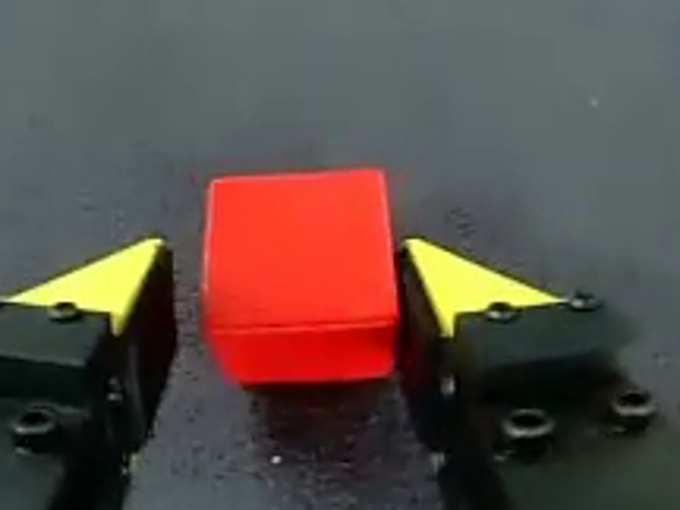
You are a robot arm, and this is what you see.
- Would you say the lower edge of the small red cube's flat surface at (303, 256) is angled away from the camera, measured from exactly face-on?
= No
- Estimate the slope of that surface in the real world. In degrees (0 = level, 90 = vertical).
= 0 degrees
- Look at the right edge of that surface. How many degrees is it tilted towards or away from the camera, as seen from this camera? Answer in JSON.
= {"direction": "towards", "degrees": 3}
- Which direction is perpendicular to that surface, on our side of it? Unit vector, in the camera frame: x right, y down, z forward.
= [-0.01, -0.44, -0.90]
